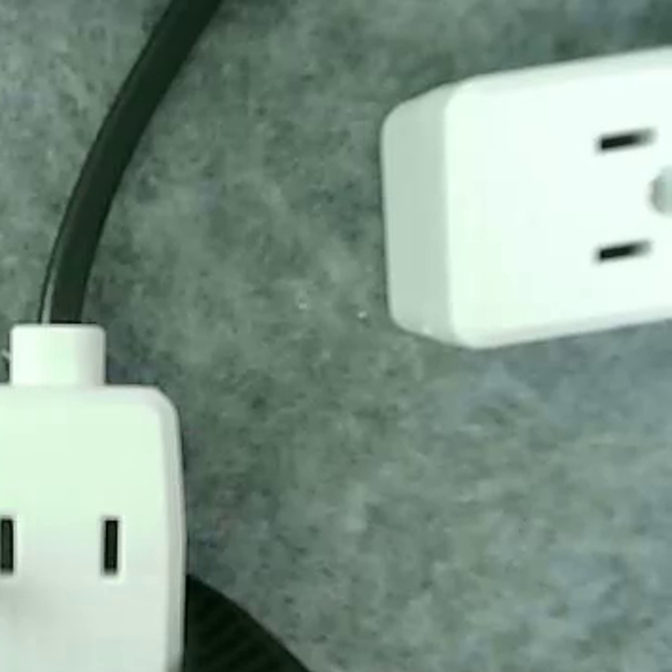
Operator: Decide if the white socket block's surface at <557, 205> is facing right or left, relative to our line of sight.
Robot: Right.
